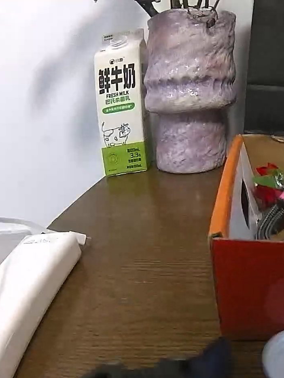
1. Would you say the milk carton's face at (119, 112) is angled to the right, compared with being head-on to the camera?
Nope
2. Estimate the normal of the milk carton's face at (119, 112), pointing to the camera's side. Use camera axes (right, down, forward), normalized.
[-0.20, 0.35, -0.92]
